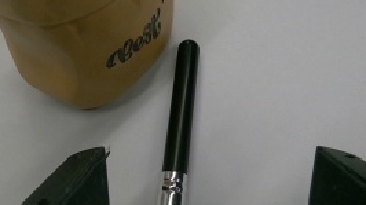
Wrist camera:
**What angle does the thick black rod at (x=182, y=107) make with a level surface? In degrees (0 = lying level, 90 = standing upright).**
1 degree.

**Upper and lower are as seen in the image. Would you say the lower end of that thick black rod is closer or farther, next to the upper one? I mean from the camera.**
Closer.

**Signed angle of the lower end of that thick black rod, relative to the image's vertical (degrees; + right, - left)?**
-7

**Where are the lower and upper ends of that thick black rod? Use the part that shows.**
(x=174, y=171) and (x=190, y=40)

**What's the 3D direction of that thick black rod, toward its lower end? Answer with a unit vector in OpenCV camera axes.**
(-0.11, 0.88, -0.46)

